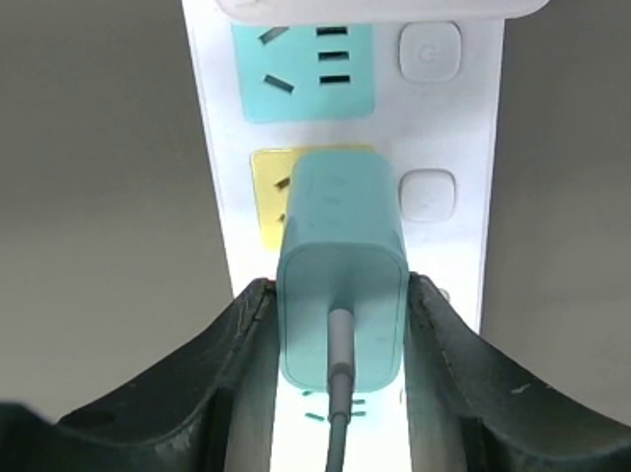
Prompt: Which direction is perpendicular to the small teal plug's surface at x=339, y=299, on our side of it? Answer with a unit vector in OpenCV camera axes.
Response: x=0.00, y=0.48, z=-0.88

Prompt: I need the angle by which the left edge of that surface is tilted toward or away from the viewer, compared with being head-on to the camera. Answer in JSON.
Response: {"direction": "toward", "degrees": 2}

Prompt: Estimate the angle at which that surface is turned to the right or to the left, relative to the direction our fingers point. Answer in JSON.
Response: {"direction": "right", "degrees": 3}

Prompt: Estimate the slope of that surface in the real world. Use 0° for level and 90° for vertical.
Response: 6°

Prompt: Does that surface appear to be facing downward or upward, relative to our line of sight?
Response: Down

